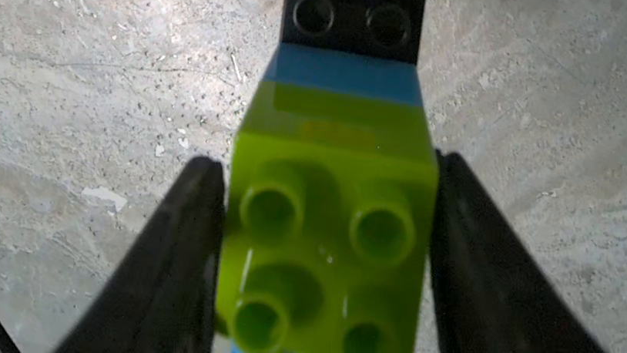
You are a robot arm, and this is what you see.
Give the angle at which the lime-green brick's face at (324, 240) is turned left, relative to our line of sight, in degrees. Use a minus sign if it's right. 2
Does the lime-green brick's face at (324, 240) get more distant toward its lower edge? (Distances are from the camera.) yes
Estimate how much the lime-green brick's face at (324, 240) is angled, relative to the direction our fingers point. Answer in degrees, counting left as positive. 2
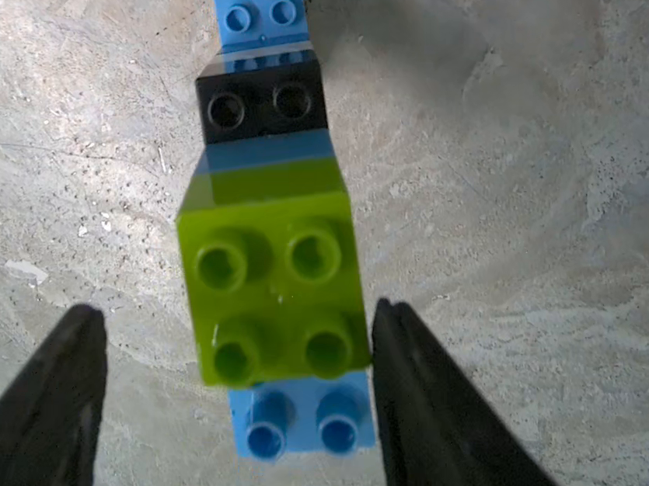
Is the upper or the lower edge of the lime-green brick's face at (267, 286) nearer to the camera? the upper edge
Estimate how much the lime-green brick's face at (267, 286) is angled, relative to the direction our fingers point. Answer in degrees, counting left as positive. 4
